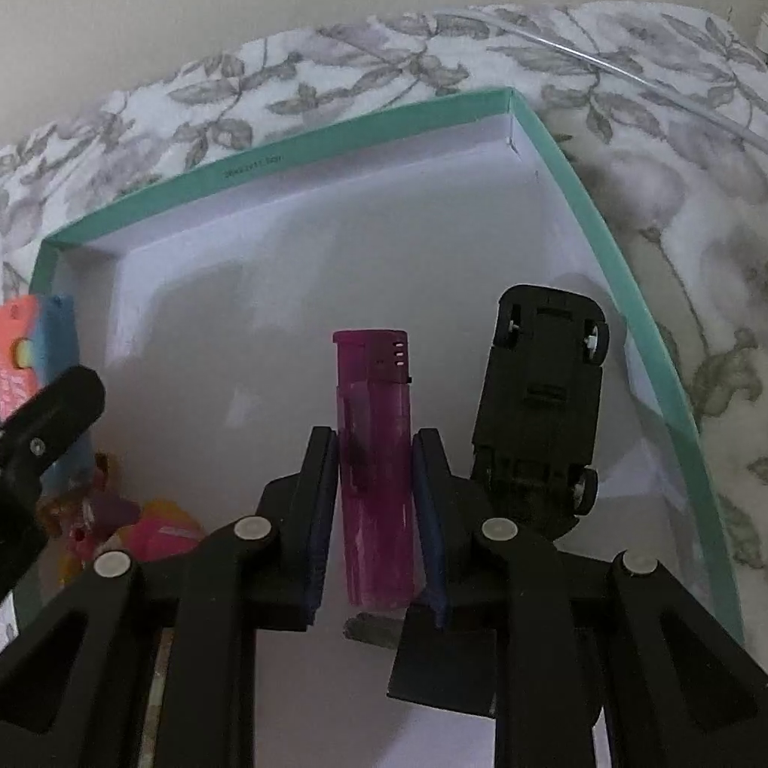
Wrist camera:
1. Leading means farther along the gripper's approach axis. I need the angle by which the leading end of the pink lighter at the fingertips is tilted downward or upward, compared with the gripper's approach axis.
66 deg up.
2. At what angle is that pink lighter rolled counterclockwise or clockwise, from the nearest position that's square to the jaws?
2 deg CCW.
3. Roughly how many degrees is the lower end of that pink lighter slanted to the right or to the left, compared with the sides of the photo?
2 deg right.
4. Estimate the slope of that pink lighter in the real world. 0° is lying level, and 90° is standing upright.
18 deg.
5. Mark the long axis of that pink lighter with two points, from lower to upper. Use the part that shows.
(381, 609) and (371, 329)
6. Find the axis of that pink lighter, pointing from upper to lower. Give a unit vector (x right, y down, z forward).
x=0.04, y=1.00, z=-0.01
